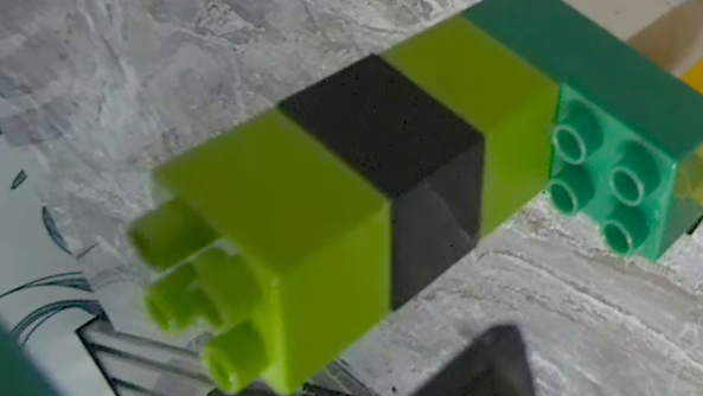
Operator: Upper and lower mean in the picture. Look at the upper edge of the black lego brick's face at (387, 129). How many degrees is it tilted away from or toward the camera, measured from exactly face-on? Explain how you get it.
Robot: Normal (right, down, forward): [-0.07, -0.64, -0.77]
Result: 43° away from the camera
